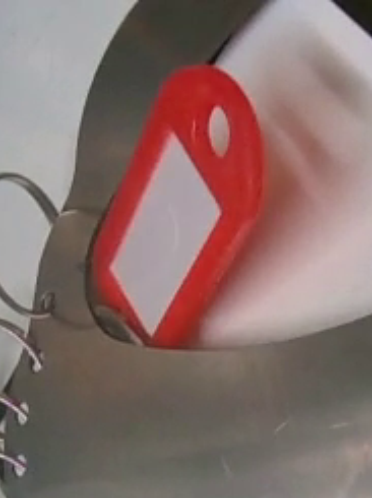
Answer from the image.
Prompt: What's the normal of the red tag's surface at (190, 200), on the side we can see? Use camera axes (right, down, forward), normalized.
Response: [-0.82, 0.14, -0.55]

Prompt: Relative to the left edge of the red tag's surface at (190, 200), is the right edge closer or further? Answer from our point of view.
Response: closer

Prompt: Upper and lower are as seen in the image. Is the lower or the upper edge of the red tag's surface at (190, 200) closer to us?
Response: upper

